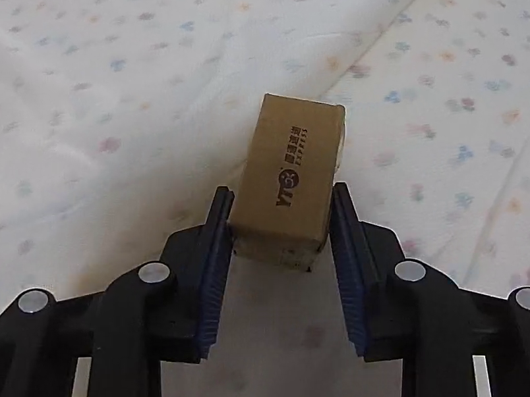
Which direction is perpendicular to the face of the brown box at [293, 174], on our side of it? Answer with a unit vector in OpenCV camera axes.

[0.02, -0.39, -0.92]

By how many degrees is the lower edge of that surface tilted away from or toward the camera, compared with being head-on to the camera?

26° toward

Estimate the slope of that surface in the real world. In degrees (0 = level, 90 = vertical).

2°

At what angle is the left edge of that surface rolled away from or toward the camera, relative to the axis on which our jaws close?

2° toward

